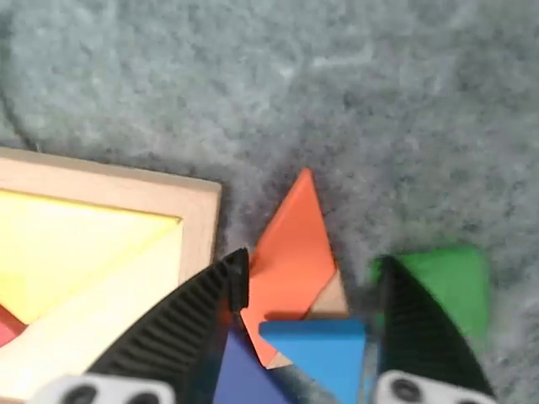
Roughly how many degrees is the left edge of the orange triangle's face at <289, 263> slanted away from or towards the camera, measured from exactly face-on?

3 degrees towards

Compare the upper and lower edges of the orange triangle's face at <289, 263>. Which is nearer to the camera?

upper

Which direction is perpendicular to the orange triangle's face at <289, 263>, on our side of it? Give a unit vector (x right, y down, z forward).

x=0.00, y=0.44, z=-0.90

